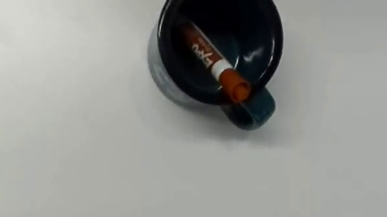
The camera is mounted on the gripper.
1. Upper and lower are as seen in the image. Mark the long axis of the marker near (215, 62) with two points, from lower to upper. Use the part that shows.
(245, 99) and (182, 23)
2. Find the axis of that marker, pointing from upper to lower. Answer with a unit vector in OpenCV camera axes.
[0.43, 0.58, -0.69]
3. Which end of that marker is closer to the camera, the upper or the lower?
Lower.
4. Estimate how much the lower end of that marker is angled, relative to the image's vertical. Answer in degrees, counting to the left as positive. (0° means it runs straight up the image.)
-40
